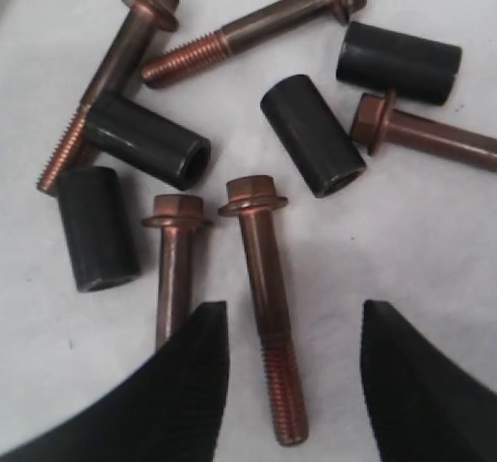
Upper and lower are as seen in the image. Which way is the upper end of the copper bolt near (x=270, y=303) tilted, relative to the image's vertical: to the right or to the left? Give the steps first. Ends: upper (x=249, y=177); lower (x=294, y=445)
Result: To the left.
